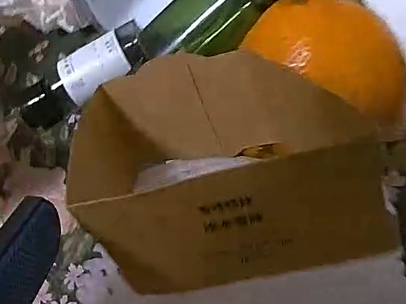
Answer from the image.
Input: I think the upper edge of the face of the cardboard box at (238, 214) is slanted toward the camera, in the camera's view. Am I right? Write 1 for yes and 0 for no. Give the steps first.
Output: Normal (right, down, forward): [-0.07, 0.63, -0.78]
Result: 1
